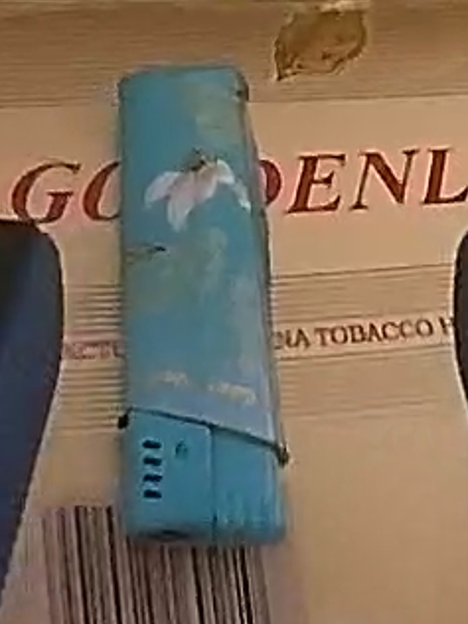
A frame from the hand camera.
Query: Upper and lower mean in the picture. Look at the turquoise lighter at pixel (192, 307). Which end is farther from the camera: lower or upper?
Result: Upper.
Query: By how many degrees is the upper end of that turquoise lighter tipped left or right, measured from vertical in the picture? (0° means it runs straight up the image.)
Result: Left by 3°.
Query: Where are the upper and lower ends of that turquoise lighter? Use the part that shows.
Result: (179, 65) and (208, 547)
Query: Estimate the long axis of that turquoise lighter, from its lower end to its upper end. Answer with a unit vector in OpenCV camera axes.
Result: [-0.07, -0.90, 0.43]
